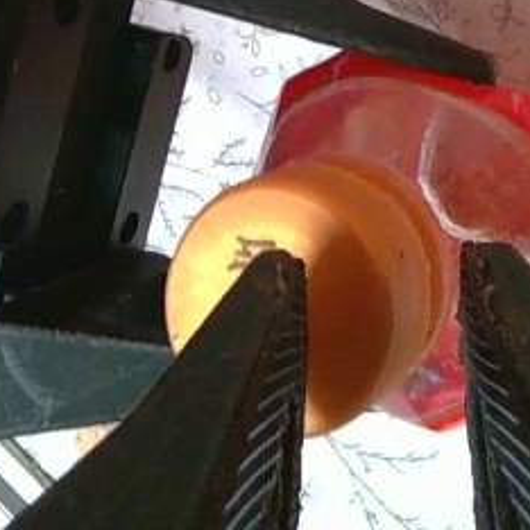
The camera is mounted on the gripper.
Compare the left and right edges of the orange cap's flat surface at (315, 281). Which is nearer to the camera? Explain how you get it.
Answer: Normal (right, down, forward): (-0.41, 0.11, -0.90)
Result: The right edge
